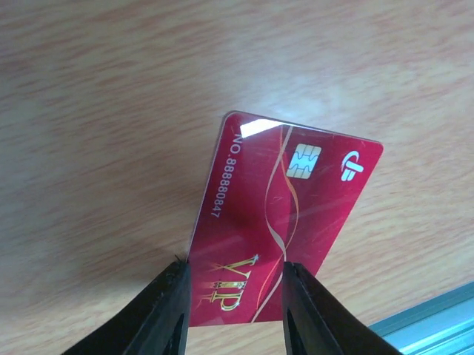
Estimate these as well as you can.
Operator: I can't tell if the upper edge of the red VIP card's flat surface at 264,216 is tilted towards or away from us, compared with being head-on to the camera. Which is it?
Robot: towards us
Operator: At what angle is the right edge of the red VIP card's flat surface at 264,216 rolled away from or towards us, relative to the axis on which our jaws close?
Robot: away from us by 16°
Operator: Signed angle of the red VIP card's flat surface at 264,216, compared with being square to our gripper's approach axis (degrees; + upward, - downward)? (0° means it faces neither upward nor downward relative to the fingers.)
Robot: -5
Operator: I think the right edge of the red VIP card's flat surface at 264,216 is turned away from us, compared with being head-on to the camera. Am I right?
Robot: yes
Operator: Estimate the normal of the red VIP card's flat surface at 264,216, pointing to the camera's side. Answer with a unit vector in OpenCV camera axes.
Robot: [0.26, 0.50, -0.83]
